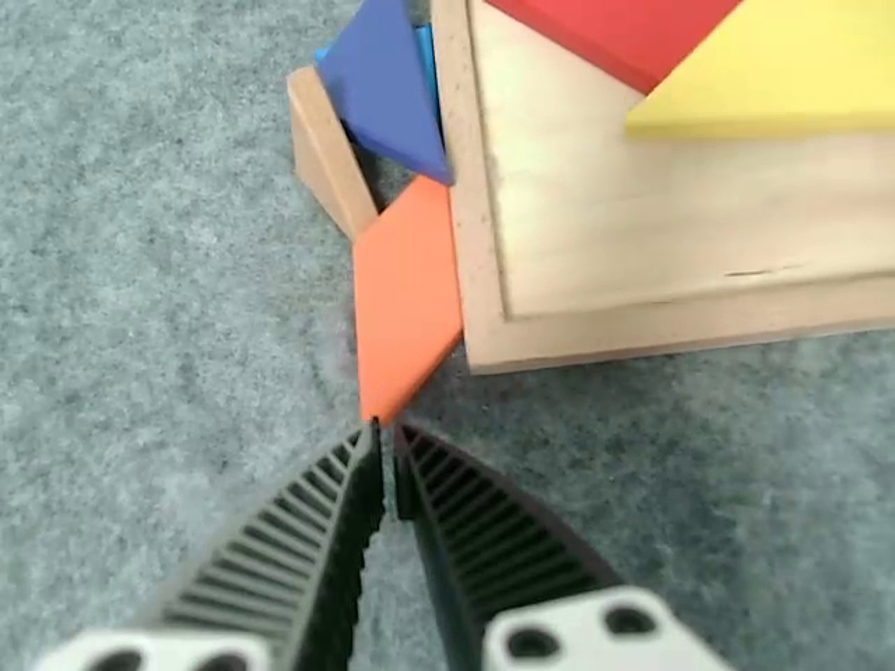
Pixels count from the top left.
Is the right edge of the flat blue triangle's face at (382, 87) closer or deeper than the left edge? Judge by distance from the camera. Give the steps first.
Normal (right, down, forward): [-0.19, -0.25, -0.95]
Result: Closer

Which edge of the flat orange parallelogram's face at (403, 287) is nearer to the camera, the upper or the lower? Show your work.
Normal (right, down, forward): [-0.07, -0.26, -0.96]
Result: Lower

